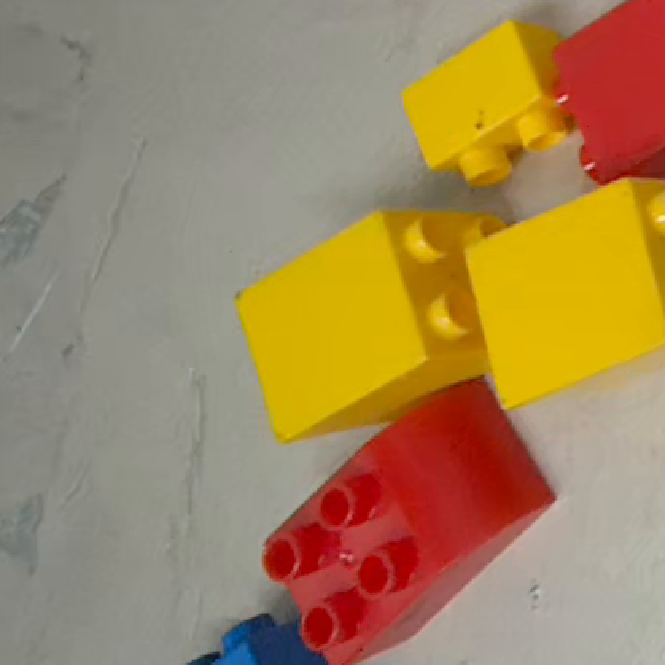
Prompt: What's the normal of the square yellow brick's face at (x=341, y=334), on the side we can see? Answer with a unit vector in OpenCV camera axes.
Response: [-0.71, 0.05, -0.70]

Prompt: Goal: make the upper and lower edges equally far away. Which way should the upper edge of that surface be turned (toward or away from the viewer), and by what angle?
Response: Turn it away from the viewer by 4 degrees

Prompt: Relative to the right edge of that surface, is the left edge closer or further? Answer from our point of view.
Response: Further

